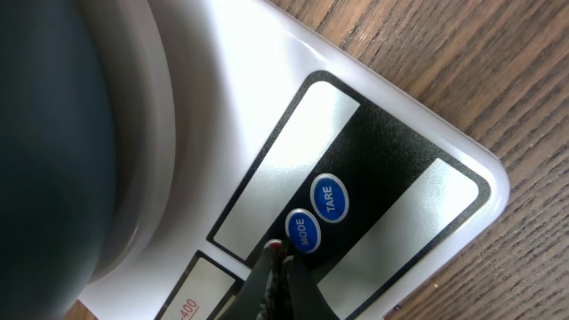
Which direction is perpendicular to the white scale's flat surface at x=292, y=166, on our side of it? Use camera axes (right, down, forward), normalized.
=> (-0.27, 0.27, -0.92)
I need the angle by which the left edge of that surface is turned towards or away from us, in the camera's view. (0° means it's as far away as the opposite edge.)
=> Away by 15 degrees
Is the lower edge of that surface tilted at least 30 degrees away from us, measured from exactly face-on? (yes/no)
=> No
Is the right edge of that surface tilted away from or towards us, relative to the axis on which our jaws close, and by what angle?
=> Towards by 15 degrees
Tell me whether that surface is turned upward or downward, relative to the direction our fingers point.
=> Up
